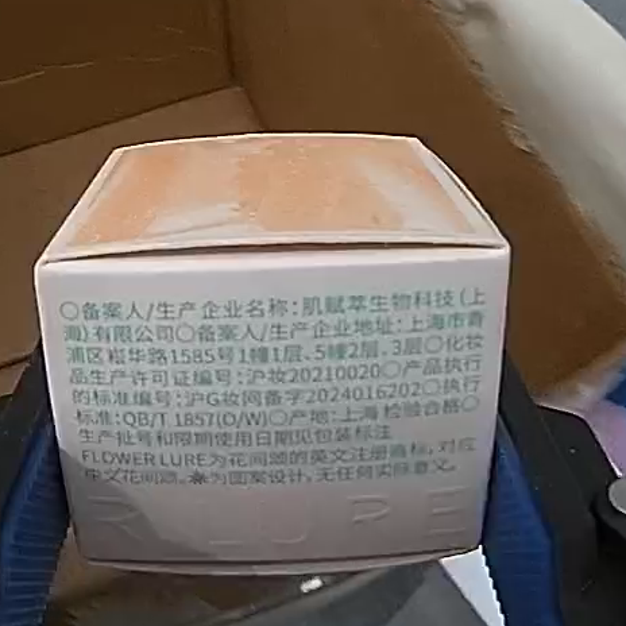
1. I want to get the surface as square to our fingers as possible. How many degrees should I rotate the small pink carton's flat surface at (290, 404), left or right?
turn it right by 1°
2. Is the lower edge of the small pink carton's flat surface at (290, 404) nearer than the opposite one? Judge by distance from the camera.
no
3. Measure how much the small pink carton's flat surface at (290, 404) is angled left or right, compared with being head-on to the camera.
right by 1°
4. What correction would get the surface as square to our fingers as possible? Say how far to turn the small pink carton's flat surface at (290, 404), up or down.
turn it down by 7°
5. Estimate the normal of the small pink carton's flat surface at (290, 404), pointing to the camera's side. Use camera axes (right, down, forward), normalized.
x=0.05, y=0.36, z=-0.93
